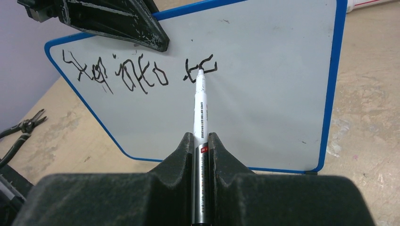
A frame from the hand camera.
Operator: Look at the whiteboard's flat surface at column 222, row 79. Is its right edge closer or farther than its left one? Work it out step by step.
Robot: Normal (right, down, forward): [-0.28, 0.64, -0.71]
Result: Closer.
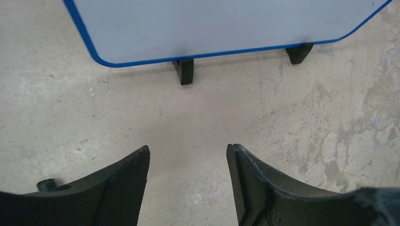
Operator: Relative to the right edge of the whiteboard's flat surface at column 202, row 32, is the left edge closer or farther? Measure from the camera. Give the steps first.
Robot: Normal (right, down, forward): [0.26, 0.91, -0.32]
Result: Closer.
